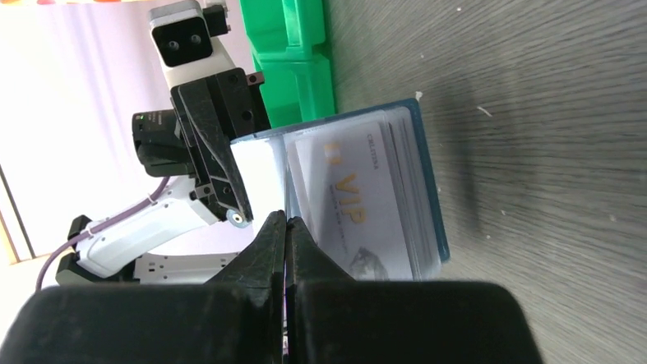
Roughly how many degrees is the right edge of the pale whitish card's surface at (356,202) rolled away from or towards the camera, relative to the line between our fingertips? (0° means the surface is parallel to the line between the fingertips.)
7° away

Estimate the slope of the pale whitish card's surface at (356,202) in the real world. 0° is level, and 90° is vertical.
88°

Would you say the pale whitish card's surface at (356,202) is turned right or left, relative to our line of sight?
Right

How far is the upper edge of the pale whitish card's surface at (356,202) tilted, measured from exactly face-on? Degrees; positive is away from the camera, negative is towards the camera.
-5

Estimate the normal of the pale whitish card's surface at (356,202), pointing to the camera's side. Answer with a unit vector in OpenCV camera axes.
(0.21, 0.02, -0.98)

